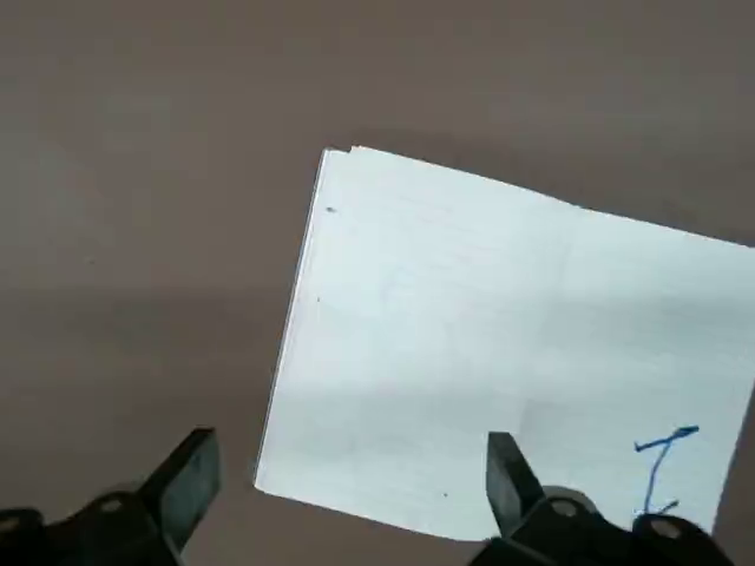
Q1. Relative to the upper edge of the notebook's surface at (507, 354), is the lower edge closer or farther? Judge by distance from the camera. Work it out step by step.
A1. Normal (right, down, forward): [-0.01, 0.07, -1.00]
Result: farther

